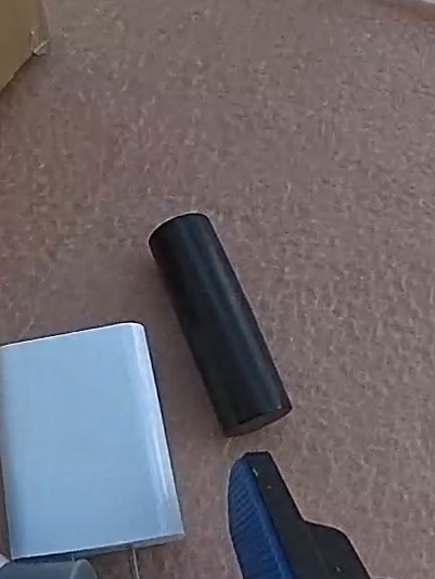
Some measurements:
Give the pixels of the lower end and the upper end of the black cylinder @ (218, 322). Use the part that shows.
(261, 428) and (173, 217)
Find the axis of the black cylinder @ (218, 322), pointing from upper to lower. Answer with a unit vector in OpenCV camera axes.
[0.37, 0.86, -0.36]
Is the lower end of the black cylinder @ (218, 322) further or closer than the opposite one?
closer
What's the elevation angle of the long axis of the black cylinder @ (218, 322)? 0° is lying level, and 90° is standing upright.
1 deg
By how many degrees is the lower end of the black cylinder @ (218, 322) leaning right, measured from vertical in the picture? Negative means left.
23
